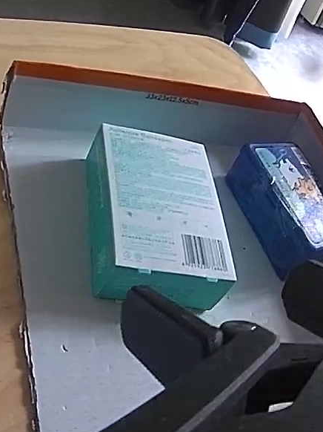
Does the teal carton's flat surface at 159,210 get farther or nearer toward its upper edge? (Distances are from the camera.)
farther

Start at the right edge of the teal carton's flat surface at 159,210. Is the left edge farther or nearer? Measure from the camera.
nearer

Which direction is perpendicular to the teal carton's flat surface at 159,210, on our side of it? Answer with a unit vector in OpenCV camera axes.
[0.40, -0.60, -0.69]

